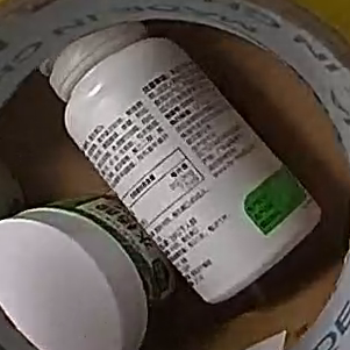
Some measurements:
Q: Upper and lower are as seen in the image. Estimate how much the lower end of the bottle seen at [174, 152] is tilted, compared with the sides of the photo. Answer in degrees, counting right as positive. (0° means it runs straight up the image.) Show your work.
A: Ends: lower [268, 268]; upper [82, 33]
Result: 38
